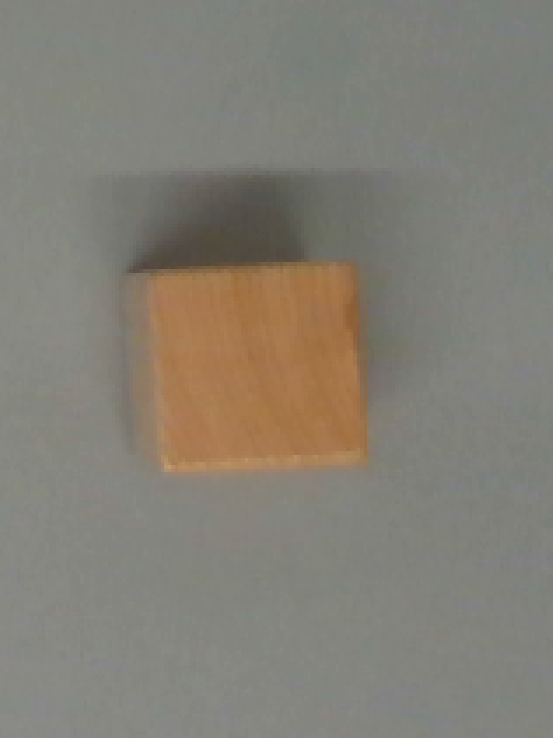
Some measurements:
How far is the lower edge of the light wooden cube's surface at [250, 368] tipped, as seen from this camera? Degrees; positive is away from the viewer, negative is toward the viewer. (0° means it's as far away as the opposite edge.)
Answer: 3
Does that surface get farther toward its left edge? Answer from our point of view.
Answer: No.
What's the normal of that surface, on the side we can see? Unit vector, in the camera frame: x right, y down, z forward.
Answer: [0.20, 0.05, -0.98]
